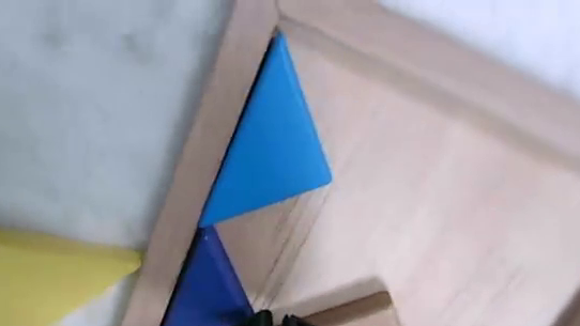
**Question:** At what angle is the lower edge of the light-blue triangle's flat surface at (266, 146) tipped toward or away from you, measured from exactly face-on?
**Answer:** away by 9°

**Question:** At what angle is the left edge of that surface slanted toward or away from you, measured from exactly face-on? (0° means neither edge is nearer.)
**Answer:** away by 4°

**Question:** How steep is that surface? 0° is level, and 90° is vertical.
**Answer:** 0°

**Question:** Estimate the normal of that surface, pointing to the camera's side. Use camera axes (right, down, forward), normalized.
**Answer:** [-0.02, 0.20, -0.98]

